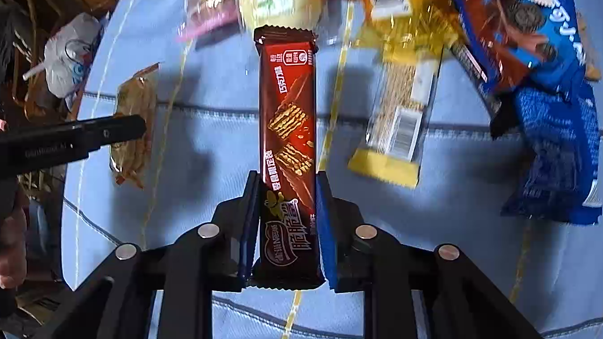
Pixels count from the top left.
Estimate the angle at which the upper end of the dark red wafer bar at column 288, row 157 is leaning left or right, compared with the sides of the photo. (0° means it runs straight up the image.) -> 1° left
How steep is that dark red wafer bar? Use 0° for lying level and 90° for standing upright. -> 1°
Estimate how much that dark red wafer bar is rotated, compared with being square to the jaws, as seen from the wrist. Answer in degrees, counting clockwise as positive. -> -1
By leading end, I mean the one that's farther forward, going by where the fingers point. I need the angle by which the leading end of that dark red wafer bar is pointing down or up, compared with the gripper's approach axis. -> 61° up
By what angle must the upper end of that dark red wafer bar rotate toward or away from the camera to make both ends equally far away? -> turn it 5° toward the camera
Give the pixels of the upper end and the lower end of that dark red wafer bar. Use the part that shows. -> column 287, row 25 and column 289, row 288
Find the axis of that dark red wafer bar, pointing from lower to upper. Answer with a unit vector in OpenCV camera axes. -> (-0.02, -1.00, 0.03)
